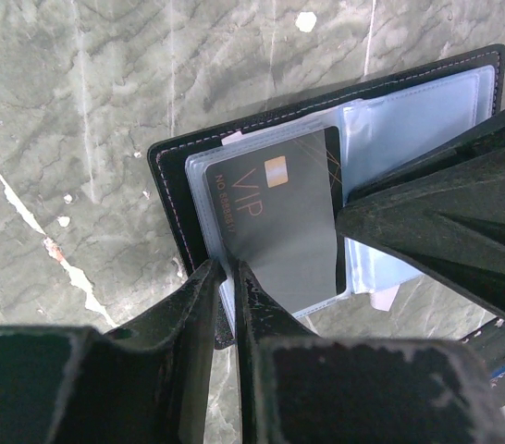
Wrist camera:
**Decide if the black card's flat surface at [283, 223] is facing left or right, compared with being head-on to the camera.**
right

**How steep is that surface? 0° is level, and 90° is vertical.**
2 degrees

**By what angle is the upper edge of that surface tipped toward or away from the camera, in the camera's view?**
29 degrees toward

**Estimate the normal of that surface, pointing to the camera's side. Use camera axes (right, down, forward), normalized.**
[0.32, 0.44, -0.84]

